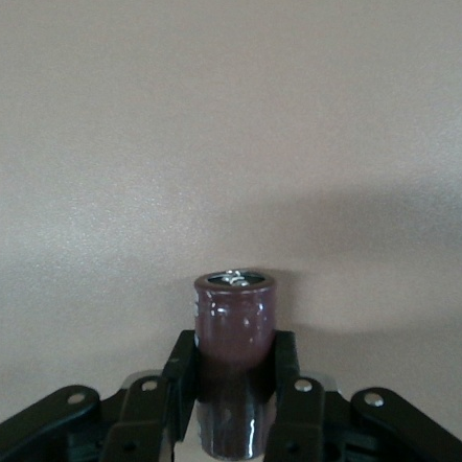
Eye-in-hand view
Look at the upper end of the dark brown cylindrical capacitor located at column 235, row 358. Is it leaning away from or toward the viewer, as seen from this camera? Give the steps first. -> Ends: upper column 235, row 270; lower column 234, row 459
Axis, lower to upper (right, down, forward): [0.00, -1.00, -0.09]
Result: Toward
